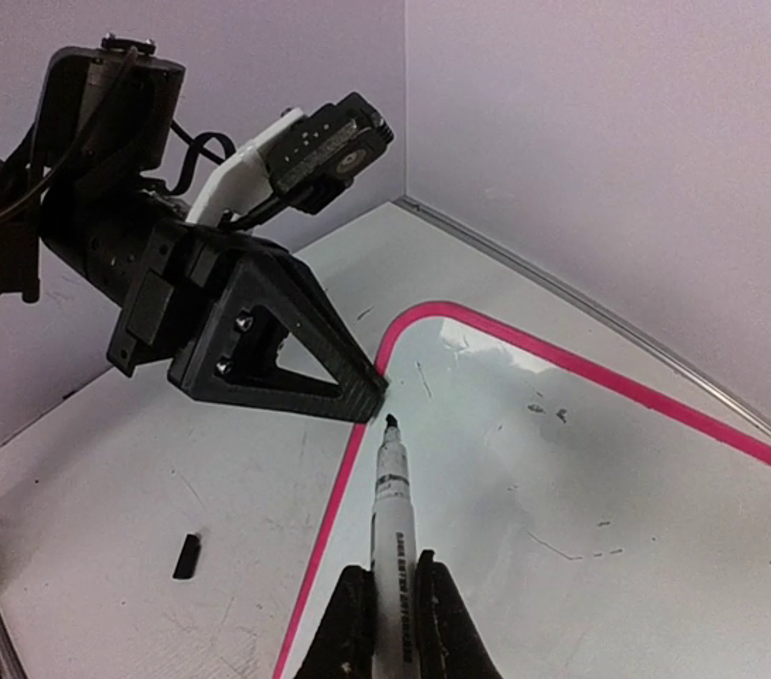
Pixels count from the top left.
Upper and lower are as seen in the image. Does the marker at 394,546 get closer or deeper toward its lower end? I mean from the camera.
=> closer
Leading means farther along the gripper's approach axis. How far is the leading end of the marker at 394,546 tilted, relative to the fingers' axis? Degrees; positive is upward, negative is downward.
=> 0
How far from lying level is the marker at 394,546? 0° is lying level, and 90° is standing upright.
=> 21 degrees
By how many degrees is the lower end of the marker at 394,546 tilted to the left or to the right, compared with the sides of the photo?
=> 1 degree to the right
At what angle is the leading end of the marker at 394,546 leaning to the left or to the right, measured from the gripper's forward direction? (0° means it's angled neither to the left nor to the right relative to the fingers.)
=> 0 degrees
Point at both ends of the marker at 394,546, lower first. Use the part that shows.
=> 395,678 and 393,415
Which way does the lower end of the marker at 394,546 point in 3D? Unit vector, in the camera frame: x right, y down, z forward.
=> x=-0.01, y=0.45, z=-0.90
